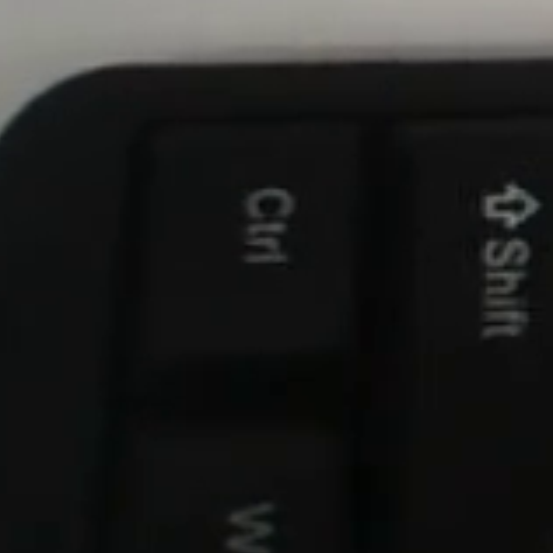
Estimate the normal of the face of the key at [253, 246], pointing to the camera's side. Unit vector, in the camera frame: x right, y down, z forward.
(-0.26, -0.35, -0.90)
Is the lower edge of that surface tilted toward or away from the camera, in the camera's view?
toward the camera
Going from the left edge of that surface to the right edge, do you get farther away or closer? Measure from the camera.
closer
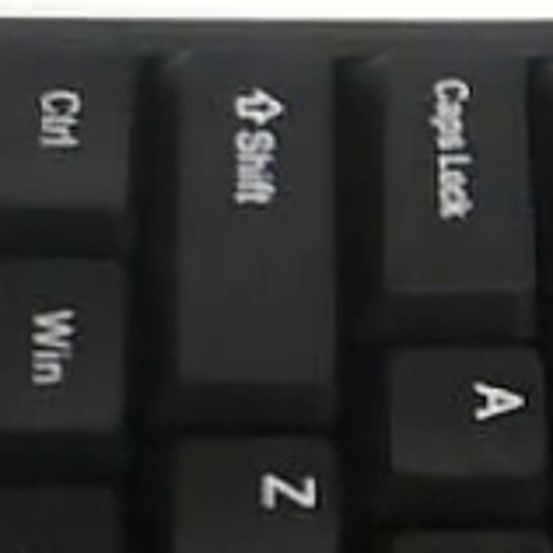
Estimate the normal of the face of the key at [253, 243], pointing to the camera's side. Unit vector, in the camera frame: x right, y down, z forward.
(-0.04, -0.58, -0.81)
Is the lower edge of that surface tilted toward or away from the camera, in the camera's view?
toward the camera
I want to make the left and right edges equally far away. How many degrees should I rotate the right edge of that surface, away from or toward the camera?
turn it 4° away from the camera
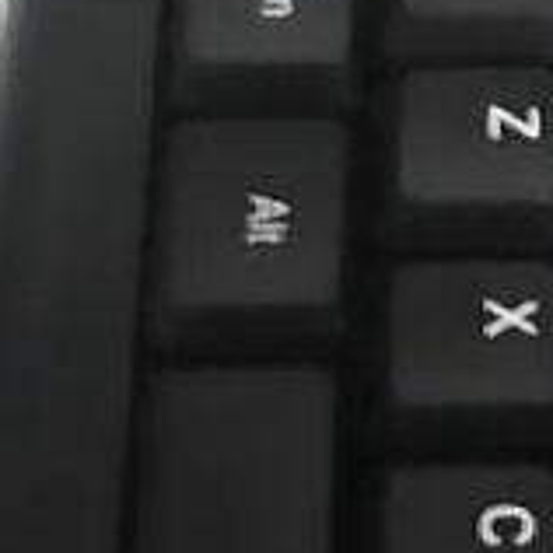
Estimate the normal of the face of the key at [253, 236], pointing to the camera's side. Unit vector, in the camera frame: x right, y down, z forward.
(-0.29, -0.43, -0.85)
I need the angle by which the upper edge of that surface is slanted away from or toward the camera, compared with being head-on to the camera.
28° away from the camera
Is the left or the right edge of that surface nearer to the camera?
the right edge
